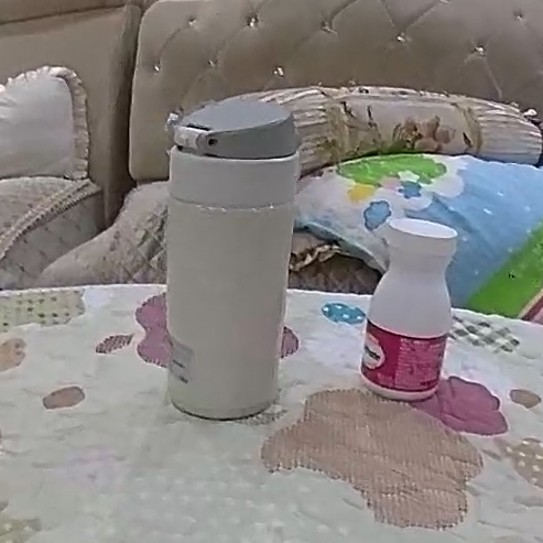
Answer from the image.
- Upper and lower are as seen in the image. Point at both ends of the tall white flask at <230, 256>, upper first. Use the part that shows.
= <240, 97> and <224, 419>
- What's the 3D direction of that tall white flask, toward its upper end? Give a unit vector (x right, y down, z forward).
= (0.07, -0.93, -0.36)
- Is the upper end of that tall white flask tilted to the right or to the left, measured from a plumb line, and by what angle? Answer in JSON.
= {"direction": "right", "degrees": 1}
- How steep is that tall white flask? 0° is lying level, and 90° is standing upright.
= 89 degrees.
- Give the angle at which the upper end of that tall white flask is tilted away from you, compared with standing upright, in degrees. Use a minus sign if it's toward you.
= -1
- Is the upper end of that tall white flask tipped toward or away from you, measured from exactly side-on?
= Toward.
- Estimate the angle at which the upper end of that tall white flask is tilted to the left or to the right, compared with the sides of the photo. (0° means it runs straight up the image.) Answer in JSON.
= {"direction": "right", "degrees": 3}
